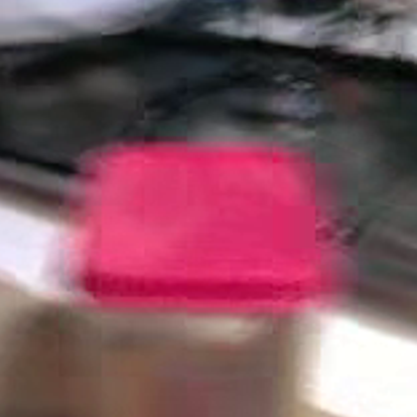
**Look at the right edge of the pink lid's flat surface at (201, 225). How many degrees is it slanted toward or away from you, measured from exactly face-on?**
3 degrees away

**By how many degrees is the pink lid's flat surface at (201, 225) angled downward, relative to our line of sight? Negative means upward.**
-64

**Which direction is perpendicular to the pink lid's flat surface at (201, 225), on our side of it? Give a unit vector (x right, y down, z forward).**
[0.02, -0.90, -0.43]

